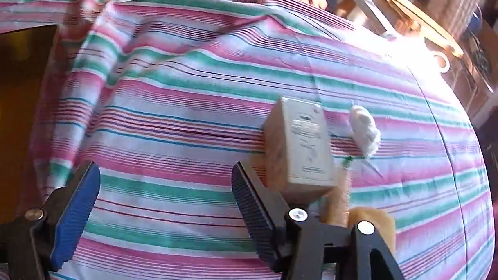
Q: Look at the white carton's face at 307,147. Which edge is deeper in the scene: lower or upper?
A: The upper edge
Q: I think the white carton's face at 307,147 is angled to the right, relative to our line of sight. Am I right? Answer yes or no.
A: Yes
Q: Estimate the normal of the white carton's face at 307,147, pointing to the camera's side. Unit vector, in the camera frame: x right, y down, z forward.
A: x=0.31, y=-0.51, z=-0.80
